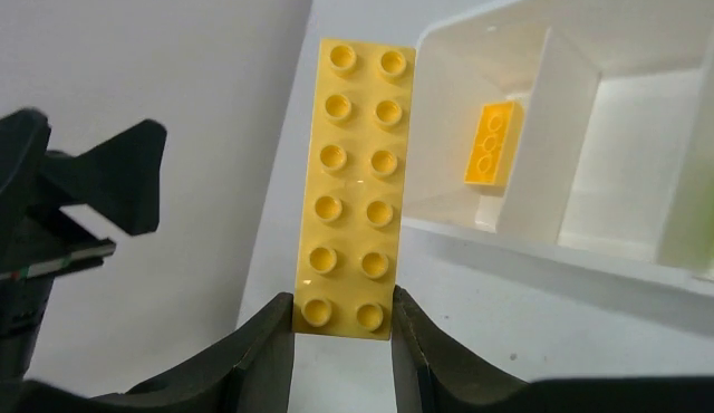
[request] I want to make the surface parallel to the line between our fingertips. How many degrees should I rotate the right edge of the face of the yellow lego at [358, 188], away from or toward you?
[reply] turn it toward me by 1°
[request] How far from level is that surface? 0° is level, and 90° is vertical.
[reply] 57°
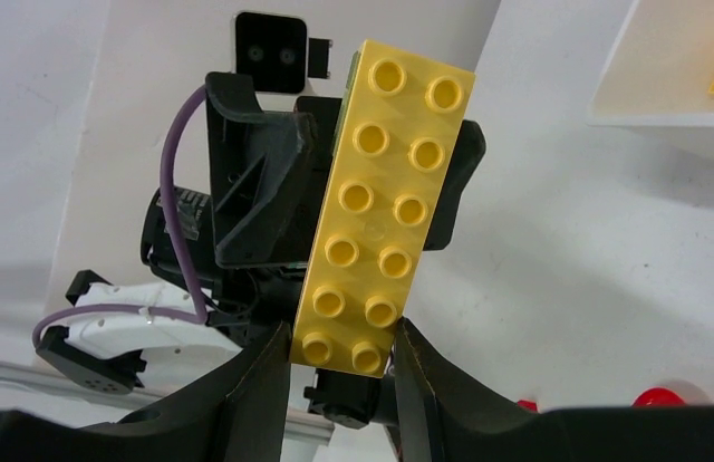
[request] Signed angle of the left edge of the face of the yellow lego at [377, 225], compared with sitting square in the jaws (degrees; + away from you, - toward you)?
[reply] -2
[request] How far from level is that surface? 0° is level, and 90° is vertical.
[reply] 82°
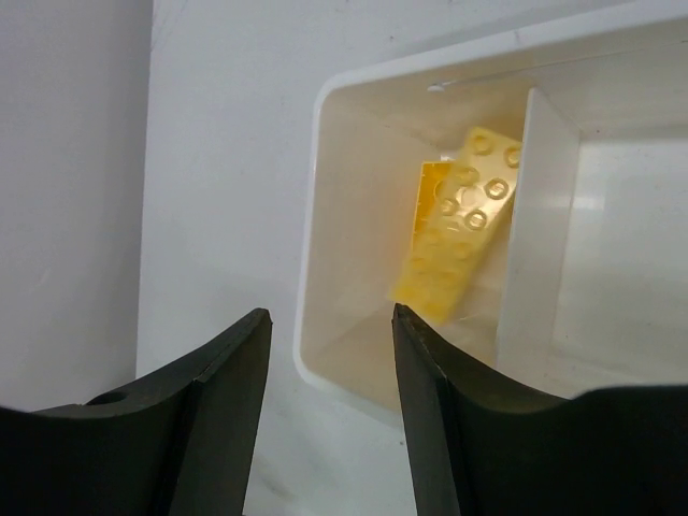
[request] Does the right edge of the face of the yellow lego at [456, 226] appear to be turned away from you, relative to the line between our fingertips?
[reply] no
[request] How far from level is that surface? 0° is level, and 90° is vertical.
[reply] 3°
